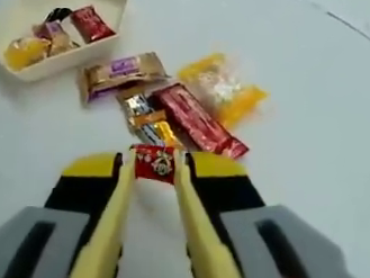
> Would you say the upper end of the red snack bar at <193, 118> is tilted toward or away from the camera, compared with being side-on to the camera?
away from the camera
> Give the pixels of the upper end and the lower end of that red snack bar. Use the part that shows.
<162, 85> and <224, 150>
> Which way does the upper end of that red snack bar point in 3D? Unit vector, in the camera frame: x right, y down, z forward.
x=-0.61, y=-0.72, z=0.33
